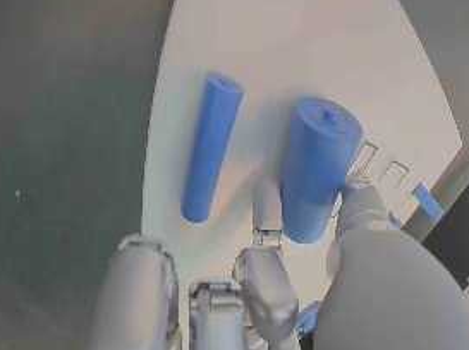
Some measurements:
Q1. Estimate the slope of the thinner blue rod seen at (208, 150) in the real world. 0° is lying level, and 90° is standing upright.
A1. 2 deg.

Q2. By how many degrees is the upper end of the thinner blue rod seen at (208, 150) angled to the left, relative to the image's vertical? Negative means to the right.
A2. -13

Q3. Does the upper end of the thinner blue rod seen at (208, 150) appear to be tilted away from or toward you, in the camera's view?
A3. Toward me.

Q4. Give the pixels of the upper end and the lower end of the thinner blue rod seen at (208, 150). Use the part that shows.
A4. (227, 77) and (194, 222)

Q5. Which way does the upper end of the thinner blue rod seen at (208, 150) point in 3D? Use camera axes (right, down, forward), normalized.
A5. (0.29, -0.83, -0.48)

